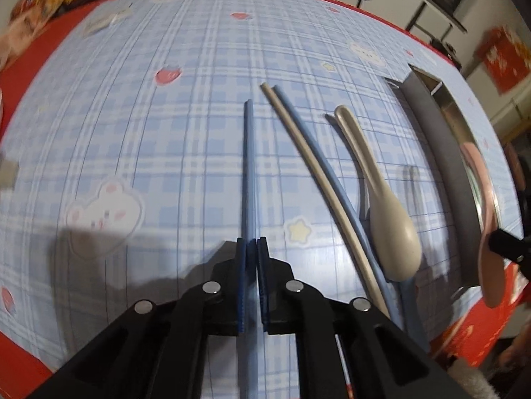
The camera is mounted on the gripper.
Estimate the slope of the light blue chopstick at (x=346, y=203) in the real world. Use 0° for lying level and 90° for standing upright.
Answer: 1°
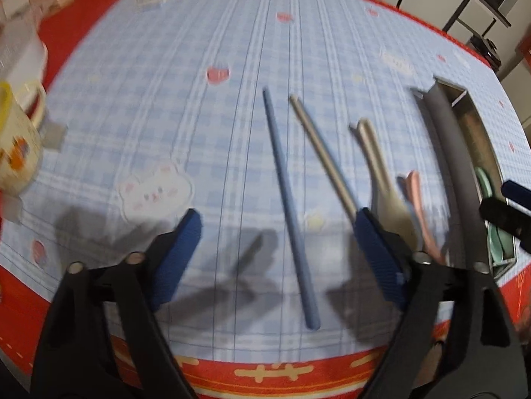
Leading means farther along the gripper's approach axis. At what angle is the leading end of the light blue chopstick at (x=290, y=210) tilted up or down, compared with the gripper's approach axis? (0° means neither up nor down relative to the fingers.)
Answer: up by 50°
